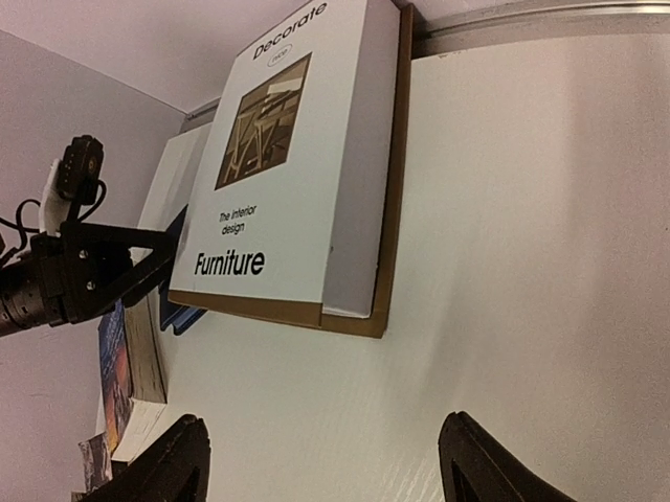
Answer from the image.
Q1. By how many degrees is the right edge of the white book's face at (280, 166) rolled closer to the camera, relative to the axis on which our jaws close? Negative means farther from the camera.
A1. 41

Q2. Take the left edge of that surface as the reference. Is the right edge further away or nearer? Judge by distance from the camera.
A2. nearer

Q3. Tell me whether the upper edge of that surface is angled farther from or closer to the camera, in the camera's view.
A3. farther

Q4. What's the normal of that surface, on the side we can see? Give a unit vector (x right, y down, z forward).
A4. [-0.65, -0.27, -0.71]

